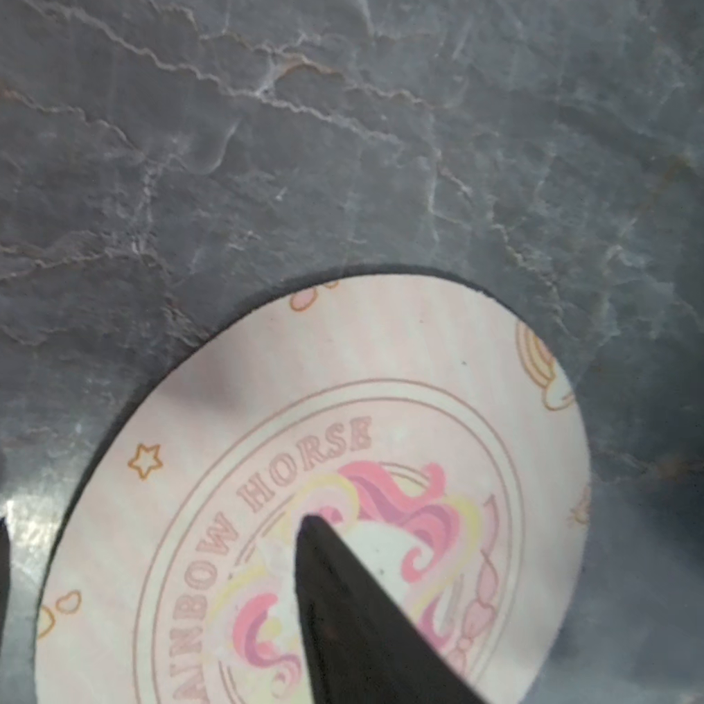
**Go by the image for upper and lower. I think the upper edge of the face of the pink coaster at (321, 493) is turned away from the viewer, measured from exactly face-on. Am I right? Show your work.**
Normal (right, down, forward): x=0.60, y=0.29, z=-0.75
Result: no

